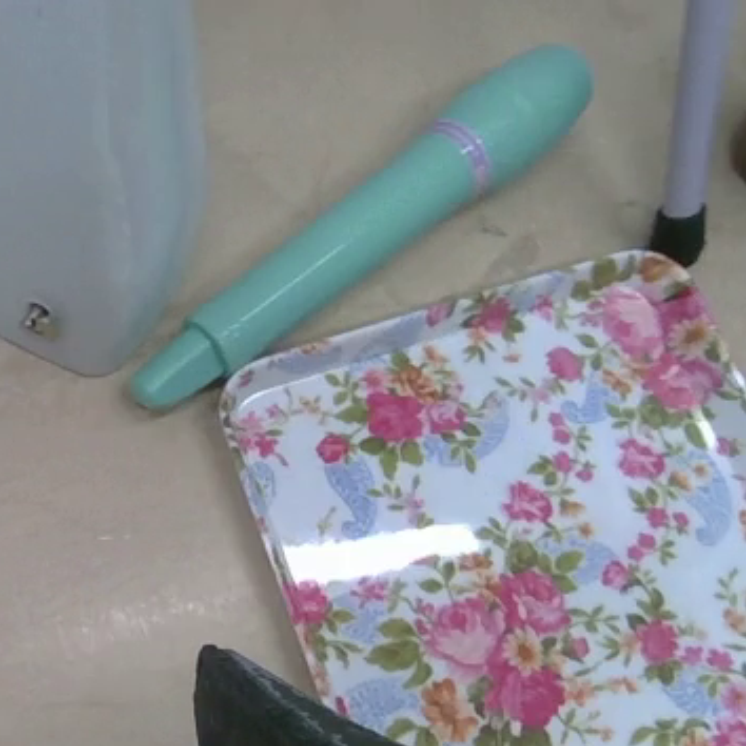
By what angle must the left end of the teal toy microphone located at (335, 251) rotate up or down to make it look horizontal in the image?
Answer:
Turn it up by 37 degrees.
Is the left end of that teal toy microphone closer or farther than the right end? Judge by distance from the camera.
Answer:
Closer.
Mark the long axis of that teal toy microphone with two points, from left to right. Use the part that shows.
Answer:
(137, 400) and (587, 63)
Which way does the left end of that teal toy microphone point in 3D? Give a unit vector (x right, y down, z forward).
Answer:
(-0.69, 0.56, -0.46)
